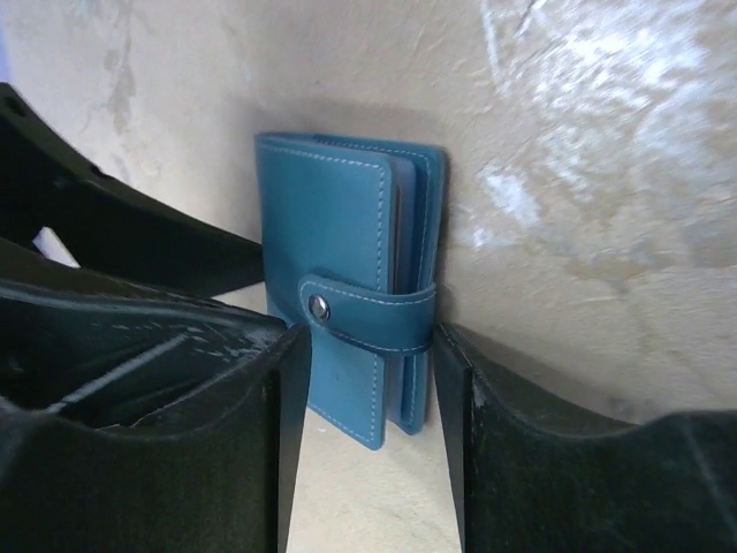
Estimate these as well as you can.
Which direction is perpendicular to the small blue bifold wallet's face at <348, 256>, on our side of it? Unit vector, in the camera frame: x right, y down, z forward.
(-0.71, 0.24, -0.66)

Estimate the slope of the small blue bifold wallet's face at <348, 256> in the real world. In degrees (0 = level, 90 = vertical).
2 degrees

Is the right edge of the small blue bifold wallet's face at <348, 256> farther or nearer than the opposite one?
Nearer

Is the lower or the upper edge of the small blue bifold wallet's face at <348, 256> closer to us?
Upper

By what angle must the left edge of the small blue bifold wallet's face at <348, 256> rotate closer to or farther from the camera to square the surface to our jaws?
Turn it closer to the camera by 44 degrees

